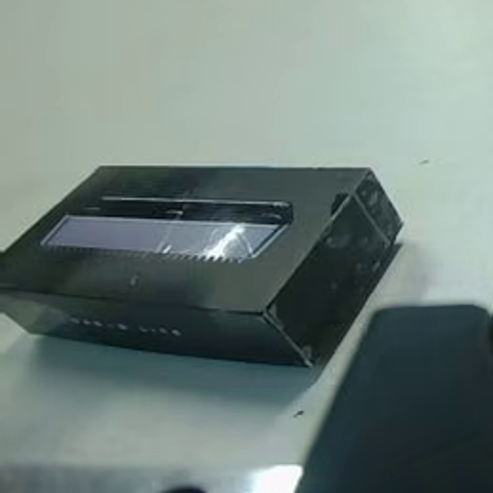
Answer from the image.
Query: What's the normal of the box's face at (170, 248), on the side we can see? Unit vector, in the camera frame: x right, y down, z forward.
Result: x=-0.54, y=-0.62, z=-0.57
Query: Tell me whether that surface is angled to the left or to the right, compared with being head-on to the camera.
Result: to the left
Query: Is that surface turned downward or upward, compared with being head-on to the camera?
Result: upward
